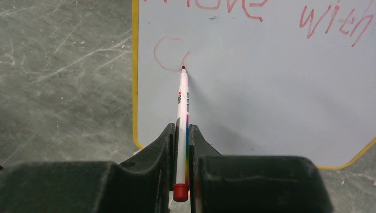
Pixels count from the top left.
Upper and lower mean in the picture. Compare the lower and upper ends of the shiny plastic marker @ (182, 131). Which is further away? The upper end
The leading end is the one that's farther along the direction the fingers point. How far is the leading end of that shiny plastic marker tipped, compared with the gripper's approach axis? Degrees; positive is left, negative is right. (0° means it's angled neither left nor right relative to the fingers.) 1
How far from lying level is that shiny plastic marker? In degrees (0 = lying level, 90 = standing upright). 35°
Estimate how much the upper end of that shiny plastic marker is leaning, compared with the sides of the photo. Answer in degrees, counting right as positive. 2
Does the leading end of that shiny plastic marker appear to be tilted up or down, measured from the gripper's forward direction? Down
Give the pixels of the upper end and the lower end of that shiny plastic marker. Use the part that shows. (184, 66) and (180, 201)
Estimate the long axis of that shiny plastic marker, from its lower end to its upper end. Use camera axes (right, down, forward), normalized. (0.00, -0.64, 0.77)
